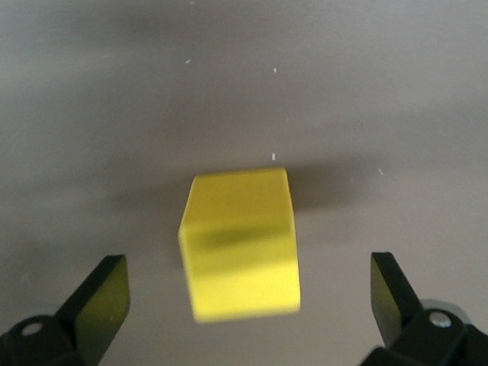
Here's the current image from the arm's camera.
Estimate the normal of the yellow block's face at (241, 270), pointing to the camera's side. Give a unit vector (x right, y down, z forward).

[-0.04, 0.42, -0.90]

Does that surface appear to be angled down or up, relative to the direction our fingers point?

Down

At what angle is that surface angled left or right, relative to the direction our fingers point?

Right by 1 deg

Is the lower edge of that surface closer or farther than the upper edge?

Farther

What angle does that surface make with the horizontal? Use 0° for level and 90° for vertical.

3 deg

